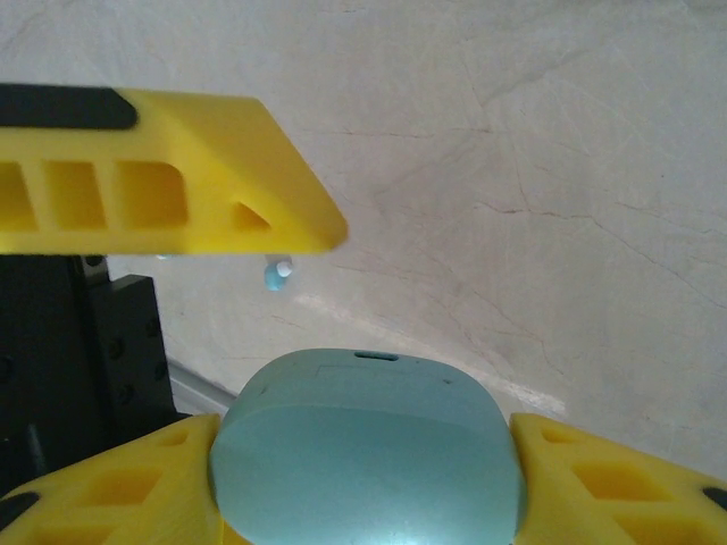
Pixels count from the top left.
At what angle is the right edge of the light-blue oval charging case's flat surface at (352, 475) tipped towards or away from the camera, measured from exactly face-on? 6° towards the camera
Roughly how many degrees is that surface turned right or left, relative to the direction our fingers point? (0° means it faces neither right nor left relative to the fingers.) 4° left
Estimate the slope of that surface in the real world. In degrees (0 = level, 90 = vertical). 19°
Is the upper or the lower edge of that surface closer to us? The upper edge
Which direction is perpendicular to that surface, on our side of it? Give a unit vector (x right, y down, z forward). x=-0.06, y=0.27, z=-0.96
